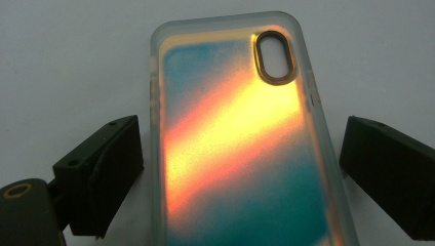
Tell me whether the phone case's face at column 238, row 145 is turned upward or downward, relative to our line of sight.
Upward

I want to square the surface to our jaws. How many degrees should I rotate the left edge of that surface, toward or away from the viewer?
Turn it 1° toward the viewer

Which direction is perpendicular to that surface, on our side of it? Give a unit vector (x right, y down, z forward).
(-0.01, -0.34, -0.94)

